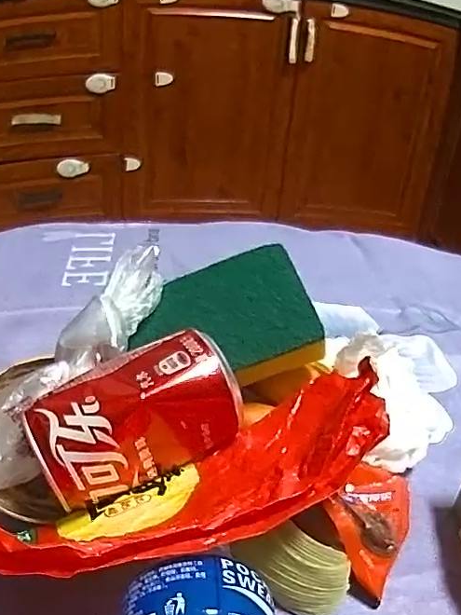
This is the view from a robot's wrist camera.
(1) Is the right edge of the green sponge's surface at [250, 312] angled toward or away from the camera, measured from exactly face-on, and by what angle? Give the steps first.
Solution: Normal (right, down, forward): x=-0.17, y=-0.41, z=-0.90
Result: toward the camera by 9 degrees
